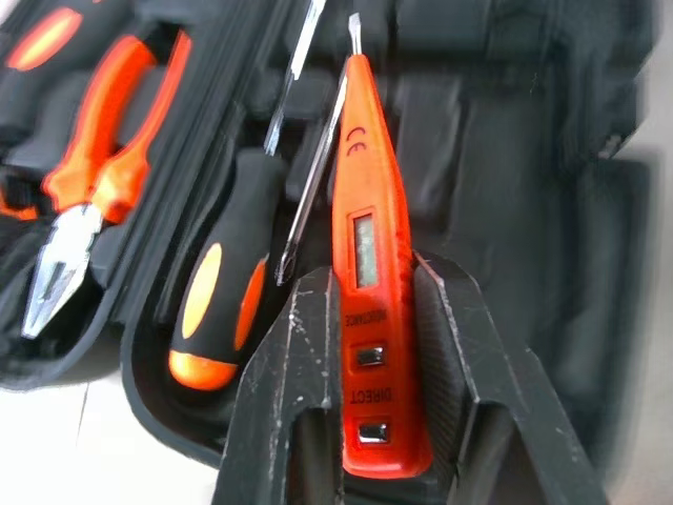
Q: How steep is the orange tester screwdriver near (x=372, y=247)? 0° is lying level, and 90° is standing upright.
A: 1°
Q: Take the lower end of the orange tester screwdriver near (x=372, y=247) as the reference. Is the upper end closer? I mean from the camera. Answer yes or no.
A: no
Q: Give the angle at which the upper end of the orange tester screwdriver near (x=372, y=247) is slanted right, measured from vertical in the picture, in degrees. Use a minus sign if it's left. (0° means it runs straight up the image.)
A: -3
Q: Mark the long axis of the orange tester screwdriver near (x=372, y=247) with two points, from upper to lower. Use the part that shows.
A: (x=359, y=13) and (x=384, y=478)
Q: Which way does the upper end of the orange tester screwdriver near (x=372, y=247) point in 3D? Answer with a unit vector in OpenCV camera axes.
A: (-0.02, -0.92, 0.38)
